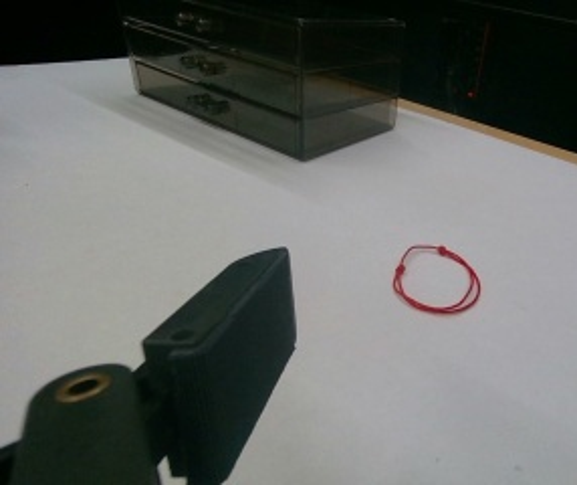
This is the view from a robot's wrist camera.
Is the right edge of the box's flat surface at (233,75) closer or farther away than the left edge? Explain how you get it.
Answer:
Normal (right, down, forward): x=-0.72, y=0.38, z=-0.58
Result: closer
